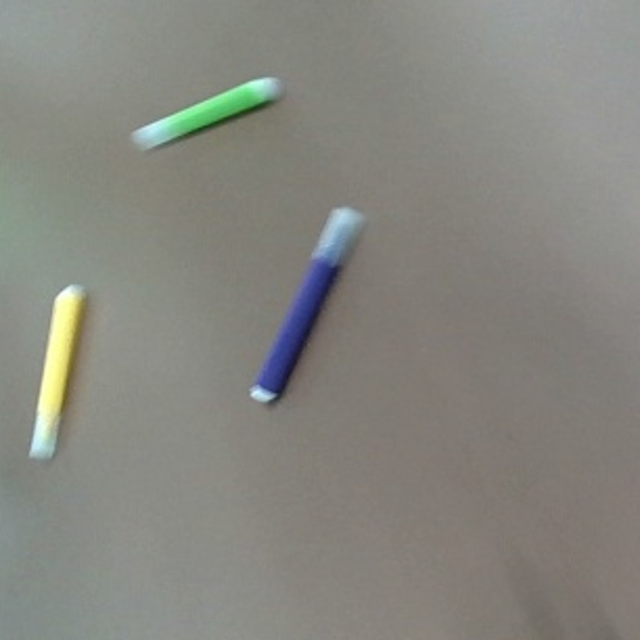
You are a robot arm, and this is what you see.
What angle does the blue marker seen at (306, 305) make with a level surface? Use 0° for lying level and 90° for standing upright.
2°
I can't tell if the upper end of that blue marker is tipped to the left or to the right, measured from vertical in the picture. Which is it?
to the right
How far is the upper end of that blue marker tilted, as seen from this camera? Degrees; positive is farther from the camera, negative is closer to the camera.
1
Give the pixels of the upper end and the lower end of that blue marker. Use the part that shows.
(350, 208) and (262, 403)
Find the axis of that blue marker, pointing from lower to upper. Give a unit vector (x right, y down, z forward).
[0.41, -0.91, 0.00]
